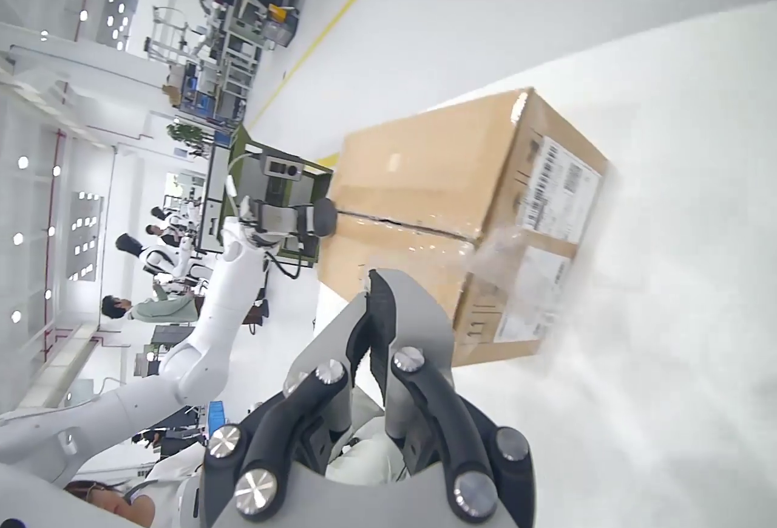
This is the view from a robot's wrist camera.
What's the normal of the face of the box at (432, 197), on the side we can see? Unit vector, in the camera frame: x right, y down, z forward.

x=-0.79, y=-0.13, z=-0.60

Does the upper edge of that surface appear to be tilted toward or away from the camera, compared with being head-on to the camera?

Away from the camera.

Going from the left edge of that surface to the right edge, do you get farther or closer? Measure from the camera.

Closer.

